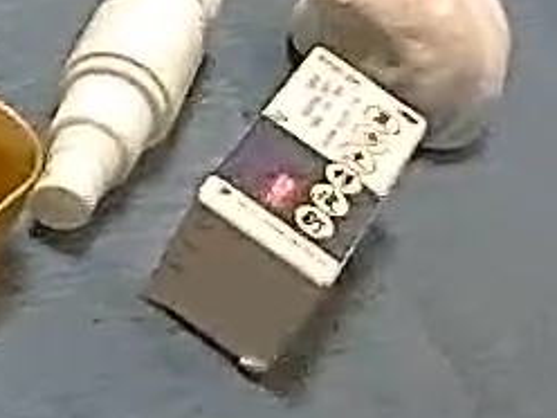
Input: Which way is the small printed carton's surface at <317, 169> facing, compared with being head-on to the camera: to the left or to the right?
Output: to the right
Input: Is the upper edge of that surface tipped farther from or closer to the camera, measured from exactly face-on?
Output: farther from the camera
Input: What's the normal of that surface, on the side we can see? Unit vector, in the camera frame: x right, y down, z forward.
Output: [0.45, -0.63, -0.63]
